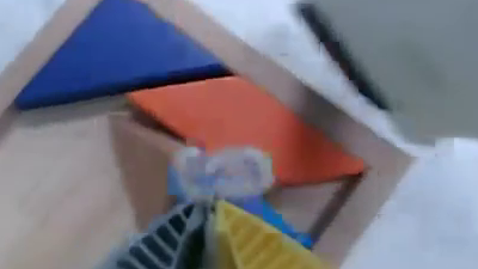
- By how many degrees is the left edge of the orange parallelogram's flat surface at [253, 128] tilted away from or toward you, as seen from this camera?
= 4 deg away from me
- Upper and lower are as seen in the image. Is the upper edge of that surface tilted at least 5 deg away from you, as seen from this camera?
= yes
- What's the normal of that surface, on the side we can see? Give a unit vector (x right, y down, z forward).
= x=-0.09, y=-0.23, z=-0.97
